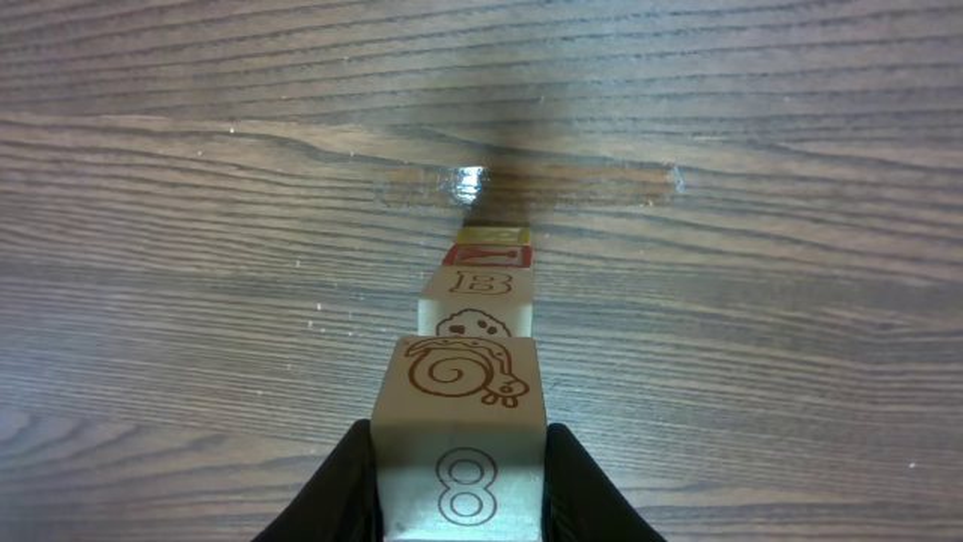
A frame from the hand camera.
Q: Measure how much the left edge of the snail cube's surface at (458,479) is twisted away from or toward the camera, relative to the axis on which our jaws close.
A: Away by 1 degree
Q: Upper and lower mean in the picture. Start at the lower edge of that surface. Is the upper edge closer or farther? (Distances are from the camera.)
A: Closer
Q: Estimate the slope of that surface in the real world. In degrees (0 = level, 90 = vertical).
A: 5 degrees
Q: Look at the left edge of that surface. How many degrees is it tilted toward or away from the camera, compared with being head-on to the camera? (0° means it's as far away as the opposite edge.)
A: Away by 4 degrees
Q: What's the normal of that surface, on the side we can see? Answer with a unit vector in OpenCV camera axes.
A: x=-0.02, y=0.30, z=-0.95
